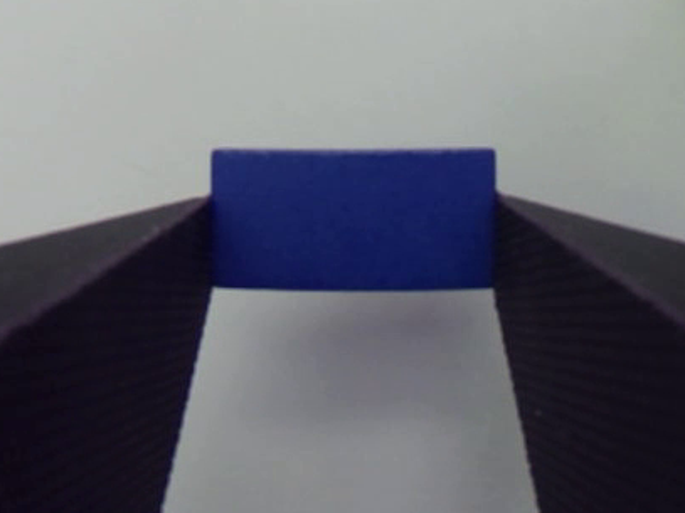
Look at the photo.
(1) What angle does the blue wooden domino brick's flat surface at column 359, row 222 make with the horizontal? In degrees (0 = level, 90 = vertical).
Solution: 12°
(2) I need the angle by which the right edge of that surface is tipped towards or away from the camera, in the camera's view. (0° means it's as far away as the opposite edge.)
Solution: Towards by 1°
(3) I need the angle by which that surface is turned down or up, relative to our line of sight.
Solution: Down by 4°
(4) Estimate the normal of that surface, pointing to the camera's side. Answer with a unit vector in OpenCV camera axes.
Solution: [-0.05, 0.11, -0.99]
